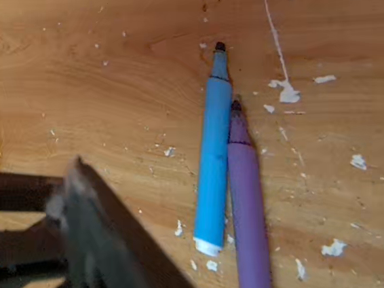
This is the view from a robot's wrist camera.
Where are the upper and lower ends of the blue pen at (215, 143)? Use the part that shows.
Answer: (222, 42) and (207, 254)
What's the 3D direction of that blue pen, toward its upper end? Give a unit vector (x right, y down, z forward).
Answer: (0.18, -0.98, 0.13)
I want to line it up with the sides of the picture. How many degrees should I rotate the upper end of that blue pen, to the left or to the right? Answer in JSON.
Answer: {"turn": "left", "degrees": 4}
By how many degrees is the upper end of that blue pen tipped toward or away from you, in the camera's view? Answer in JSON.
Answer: {"direction": "away", "degrees": 8}
